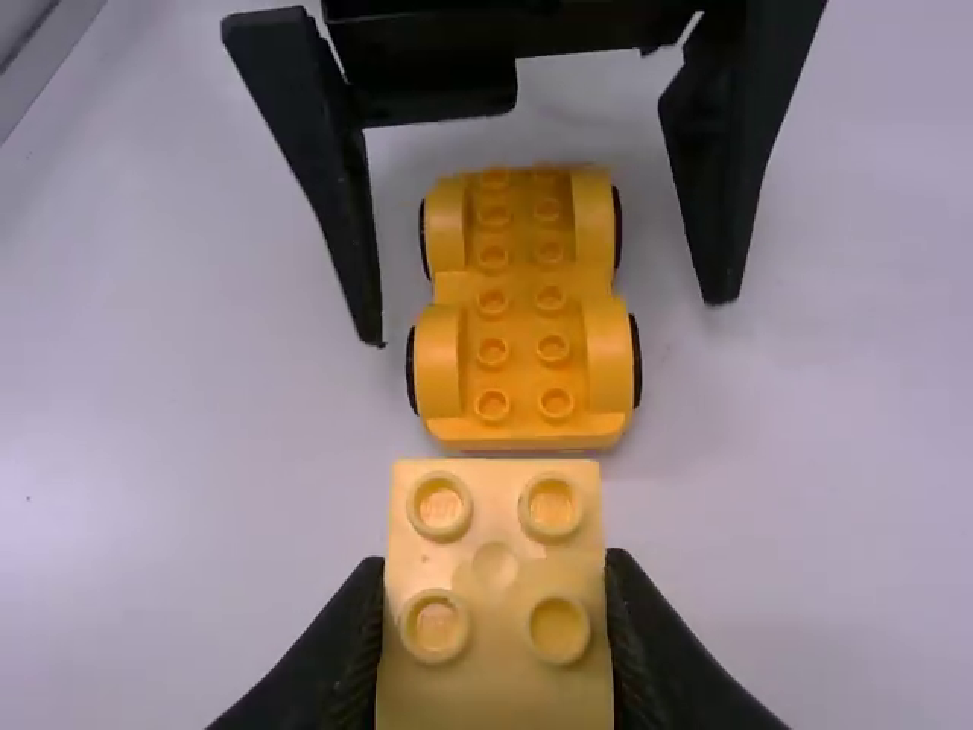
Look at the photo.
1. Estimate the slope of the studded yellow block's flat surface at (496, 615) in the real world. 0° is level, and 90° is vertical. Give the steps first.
Normal (right, down, forward): (-0.04, -0.39, -0.92)
Up: (-0.11, -0.49, -0.86)
Result: 8°
